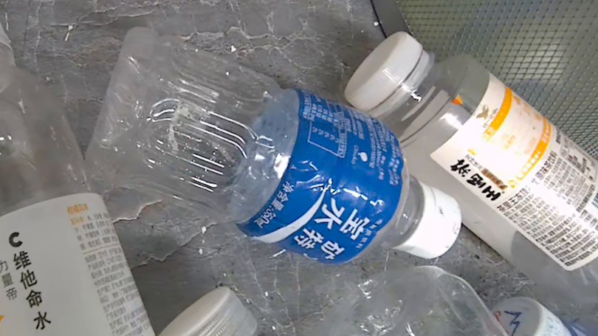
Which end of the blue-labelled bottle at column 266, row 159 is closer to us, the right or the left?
left
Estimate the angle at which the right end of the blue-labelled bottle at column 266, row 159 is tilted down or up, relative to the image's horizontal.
down by 22 degrees
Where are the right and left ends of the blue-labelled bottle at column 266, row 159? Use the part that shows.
column 456, row 235 and column 105, row 94
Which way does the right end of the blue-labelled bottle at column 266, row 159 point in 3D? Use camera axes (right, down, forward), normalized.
(0.86, 0.34, 0.38)
